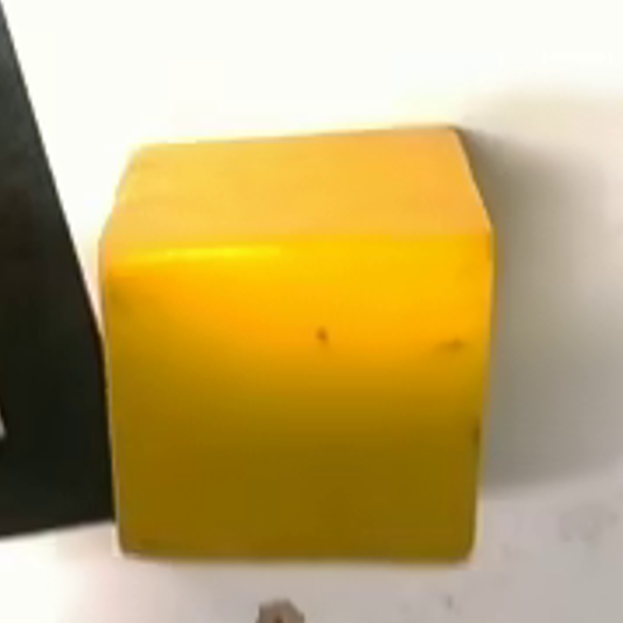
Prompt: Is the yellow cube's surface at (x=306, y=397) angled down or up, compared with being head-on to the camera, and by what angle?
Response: 28 degrees down

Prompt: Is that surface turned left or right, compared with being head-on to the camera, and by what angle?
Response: 1 degree left

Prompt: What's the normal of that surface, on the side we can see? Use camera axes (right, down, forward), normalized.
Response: x=-0.01, y=0.42, z=-0.91

